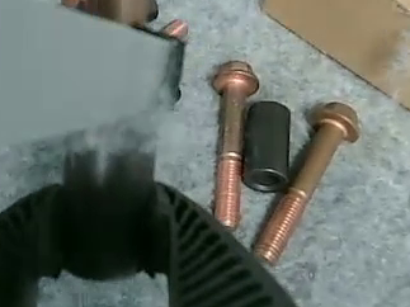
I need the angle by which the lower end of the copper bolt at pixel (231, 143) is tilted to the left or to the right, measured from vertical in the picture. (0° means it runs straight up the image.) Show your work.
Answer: Ends: lower (225, 228); upper (236, 61)
Result: left by 4 degrees
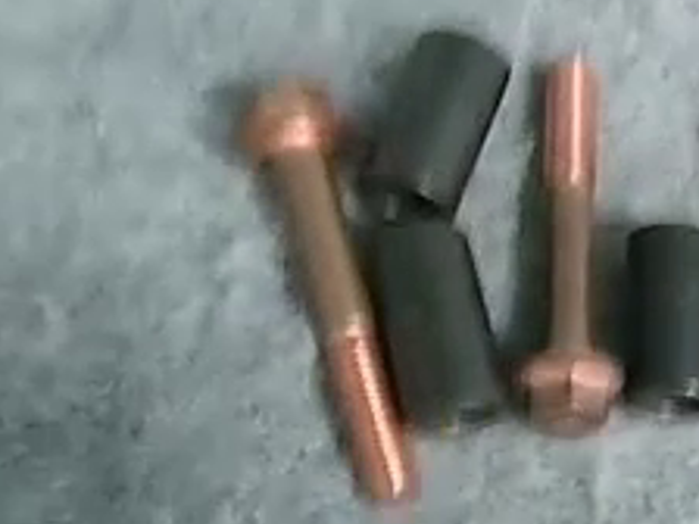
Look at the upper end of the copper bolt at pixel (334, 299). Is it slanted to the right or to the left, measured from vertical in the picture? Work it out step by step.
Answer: Ends: upper (276, 83); lower (388, 505)
Result: left
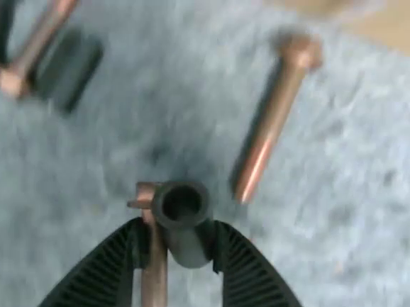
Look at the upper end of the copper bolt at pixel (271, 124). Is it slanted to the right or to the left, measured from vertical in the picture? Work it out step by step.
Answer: Ends: upper (309, 36); lower (239, 201)
Result: right
